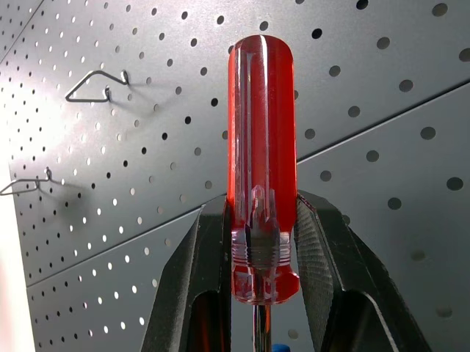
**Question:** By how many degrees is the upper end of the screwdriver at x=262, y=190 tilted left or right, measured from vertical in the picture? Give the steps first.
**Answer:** Ends: upper x=264, y=35; lower x=260, y=351
Result: right by 1°

